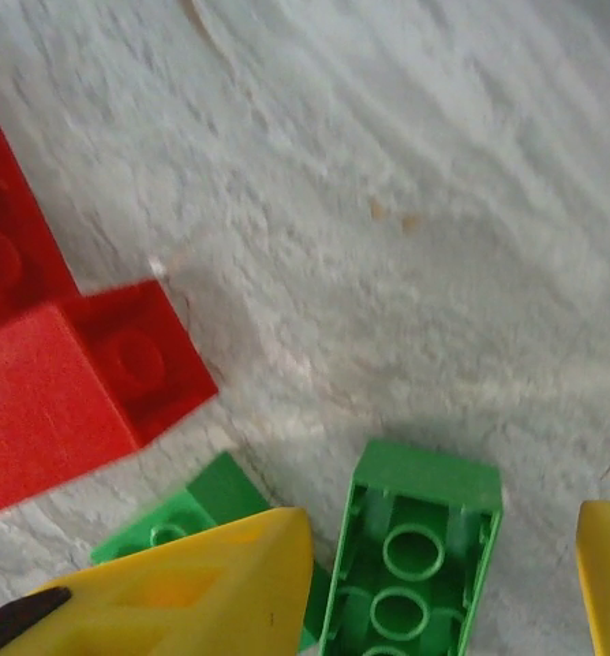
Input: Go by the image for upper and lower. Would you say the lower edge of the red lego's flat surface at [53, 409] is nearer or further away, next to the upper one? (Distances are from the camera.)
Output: further away
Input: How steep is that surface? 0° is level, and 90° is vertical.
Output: 1 degree
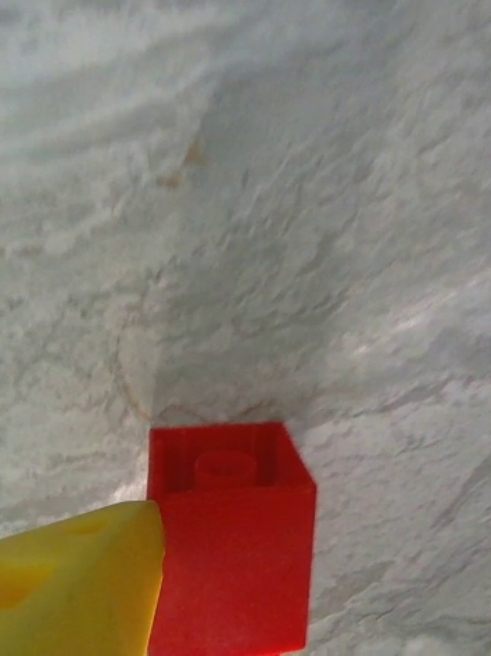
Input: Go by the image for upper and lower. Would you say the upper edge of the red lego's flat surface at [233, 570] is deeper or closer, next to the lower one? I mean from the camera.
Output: closer
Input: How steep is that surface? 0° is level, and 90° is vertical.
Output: 1 degree
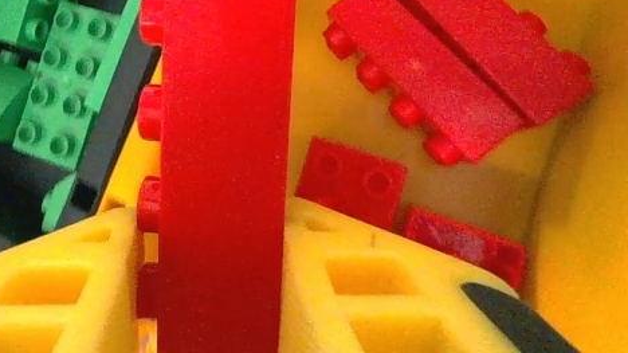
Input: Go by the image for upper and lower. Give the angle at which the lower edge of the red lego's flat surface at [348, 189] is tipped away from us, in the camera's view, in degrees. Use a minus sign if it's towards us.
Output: 2
